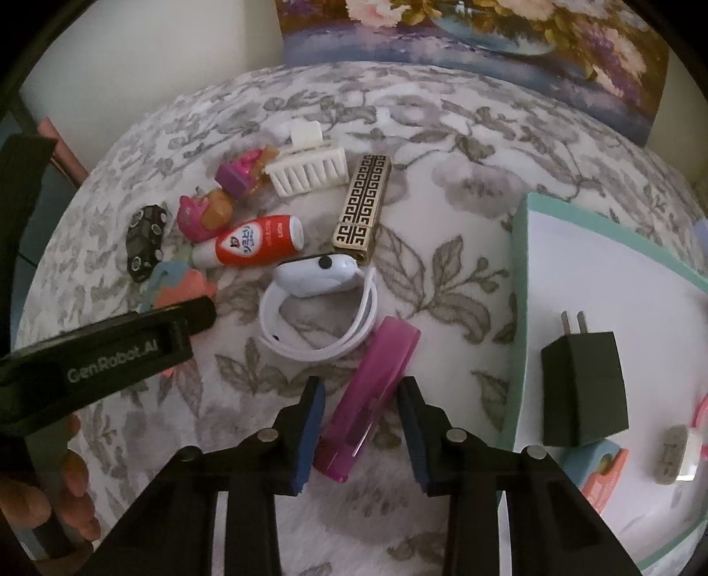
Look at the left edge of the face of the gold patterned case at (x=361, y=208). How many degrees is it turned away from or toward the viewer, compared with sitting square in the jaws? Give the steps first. Normal (right, down, forward): (-0.12, -0.43, -0.89)
Line between the fingertips: (1.00, 0.00, -0.02)
Result: away by 6 degrees
